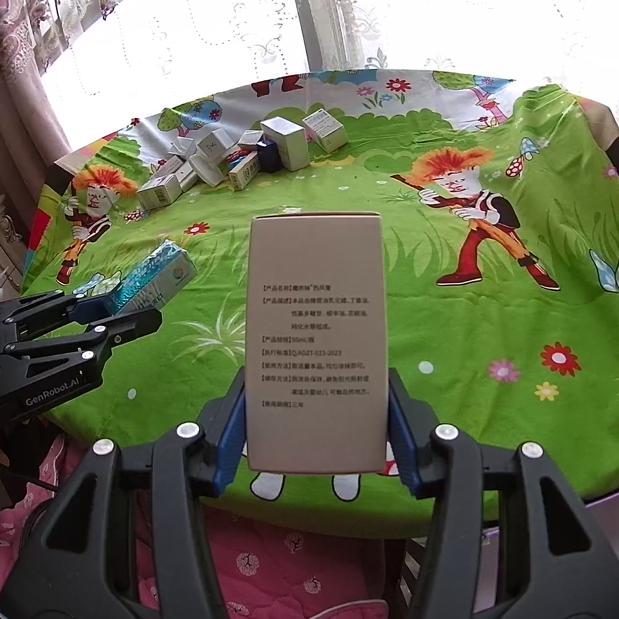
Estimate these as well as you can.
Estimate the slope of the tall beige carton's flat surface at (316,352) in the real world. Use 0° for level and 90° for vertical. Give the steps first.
Normal (right, down, forward): x=-0.05, y=-0.17, z=-0.98
Up: x=-0.19, y=-0.64, z=-0.75
Result: 31°

